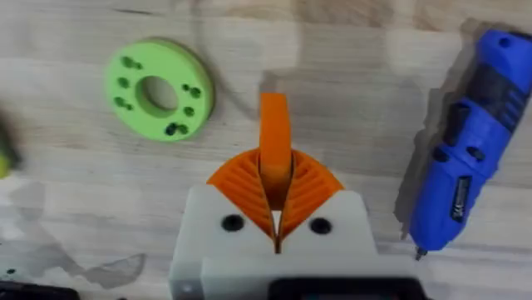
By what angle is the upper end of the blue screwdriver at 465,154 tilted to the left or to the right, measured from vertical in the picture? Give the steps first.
Ends: upper 520,32; lower 418,260
Result: 24° right
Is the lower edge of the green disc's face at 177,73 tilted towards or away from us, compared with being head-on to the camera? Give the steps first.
Normal (right, down, forward): x=-0.08, y=0.51, z=-0.85
Result: away
